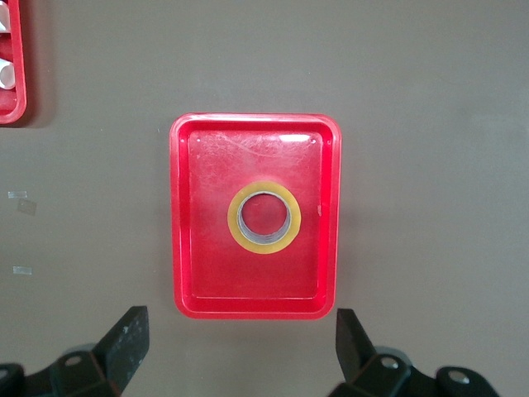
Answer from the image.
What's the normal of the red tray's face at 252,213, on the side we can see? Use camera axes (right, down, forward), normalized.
(0.00, 0.12, -0.99)

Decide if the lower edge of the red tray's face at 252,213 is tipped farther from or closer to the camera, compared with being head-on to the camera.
farther

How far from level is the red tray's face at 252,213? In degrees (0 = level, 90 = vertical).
0°

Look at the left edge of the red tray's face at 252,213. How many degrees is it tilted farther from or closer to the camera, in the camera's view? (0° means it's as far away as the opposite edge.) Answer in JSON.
{"direction": "farther", "degrees": 2}

